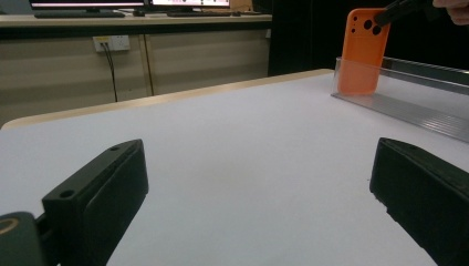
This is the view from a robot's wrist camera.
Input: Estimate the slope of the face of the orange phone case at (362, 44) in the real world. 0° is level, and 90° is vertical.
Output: 84 degrees
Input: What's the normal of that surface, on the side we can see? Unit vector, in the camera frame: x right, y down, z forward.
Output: (-0.09, 0.38, -0.92)
